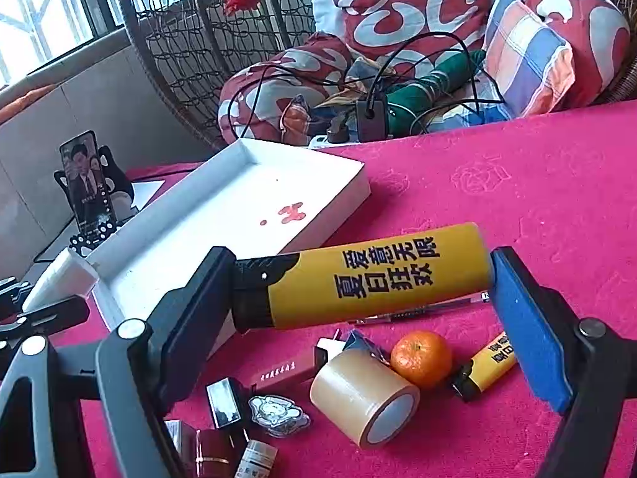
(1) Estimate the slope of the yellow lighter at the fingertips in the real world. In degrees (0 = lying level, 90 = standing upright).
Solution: 16 degrees.
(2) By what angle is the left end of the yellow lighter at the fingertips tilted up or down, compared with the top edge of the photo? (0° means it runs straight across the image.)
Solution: Down by 10 degrees.
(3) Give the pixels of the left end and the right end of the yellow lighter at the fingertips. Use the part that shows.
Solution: (232, 300) and (489, 254)
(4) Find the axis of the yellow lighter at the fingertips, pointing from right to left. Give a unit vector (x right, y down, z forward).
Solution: x=-0.99, y=0.15, z=-0.05
